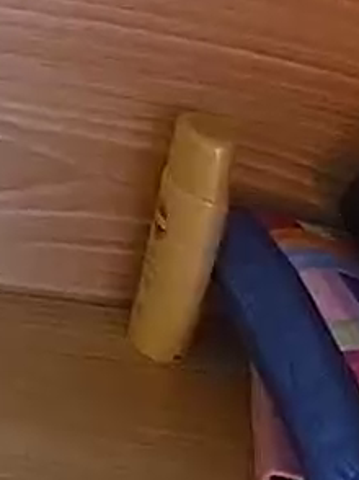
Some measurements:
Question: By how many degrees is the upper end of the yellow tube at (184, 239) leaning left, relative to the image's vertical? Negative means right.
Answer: -13

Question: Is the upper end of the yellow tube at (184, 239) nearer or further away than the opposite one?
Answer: Nearer

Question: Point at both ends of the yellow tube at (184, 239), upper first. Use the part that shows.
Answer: (208, 115) and (154, 362)

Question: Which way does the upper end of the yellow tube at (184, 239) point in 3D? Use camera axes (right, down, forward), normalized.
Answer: x=0.22, y=-0.91, z=-0.35

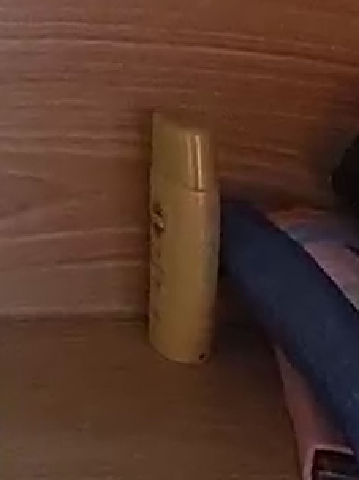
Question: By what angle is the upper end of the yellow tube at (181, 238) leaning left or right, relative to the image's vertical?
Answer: 0 degrees

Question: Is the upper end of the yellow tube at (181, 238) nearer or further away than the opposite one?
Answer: Nearer

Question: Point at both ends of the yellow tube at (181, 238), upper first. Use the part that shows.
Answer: (178, 113) and (177, 363)

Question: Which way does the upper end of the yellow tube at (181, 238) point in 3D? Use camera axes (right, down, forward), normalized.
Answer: x=0.06, y=-0.96, z=-0.28

